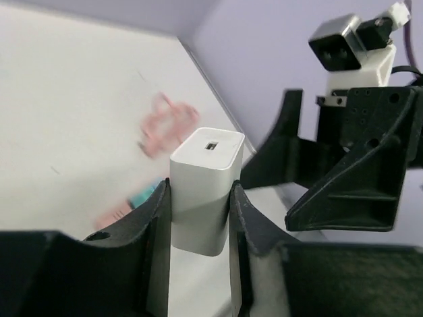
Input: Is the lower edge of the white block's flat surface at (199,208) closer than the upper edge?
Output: no
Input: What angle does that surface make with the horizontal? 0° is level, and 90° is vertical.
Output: 77°
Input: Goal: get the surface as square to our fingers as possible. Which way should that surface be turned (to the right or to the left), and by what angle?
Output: turn it 10° to the right
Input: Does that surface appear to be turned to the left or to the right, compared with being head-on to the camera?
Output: to the left
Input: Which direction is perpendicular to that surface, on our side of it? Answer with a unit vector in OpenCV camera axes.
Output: (-0.19, 0.43, -0.88)
